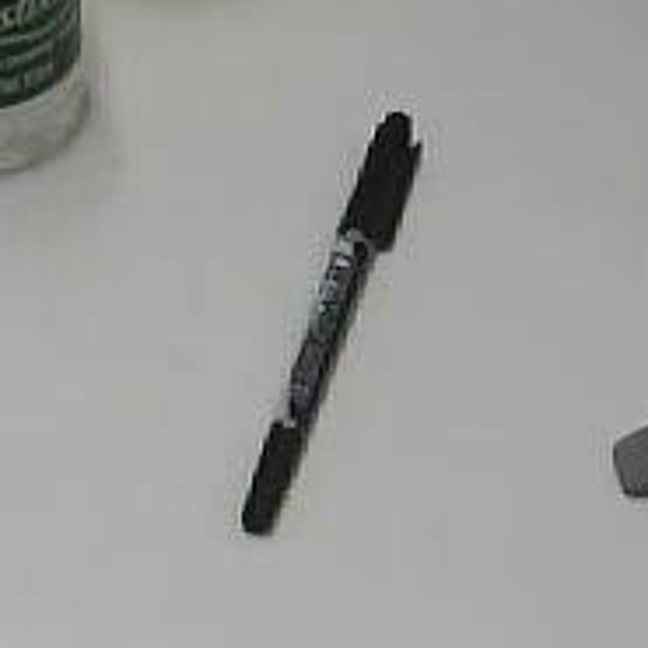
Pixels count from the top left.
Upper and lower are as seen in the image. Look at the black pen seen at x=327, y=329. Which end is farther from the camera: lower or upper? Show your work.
Ends: upper x=408, y=117; lower x=249, y=533
Axis, lower to upper (right, down, forward): (0.27, -0.72, 0.64)
Result: Upper
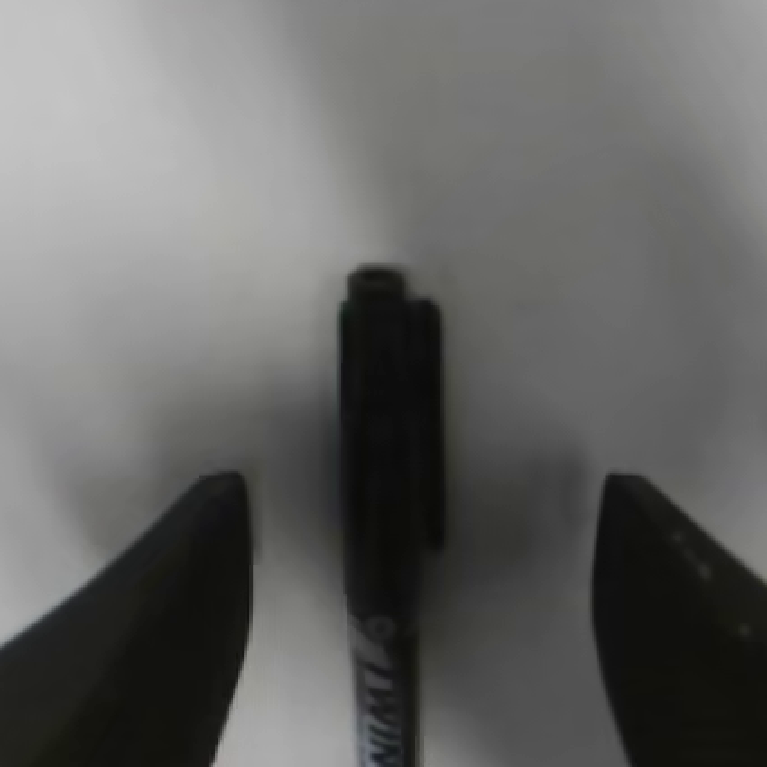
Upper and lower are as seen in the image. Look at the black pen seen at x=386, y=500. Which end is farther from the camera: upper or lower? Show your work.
Ends: upper x=391, y=267; lower x=381, y=766
Axis, lower to upper (right, down, forward): (0.02, -0.91, -0.42)
Result: Lower
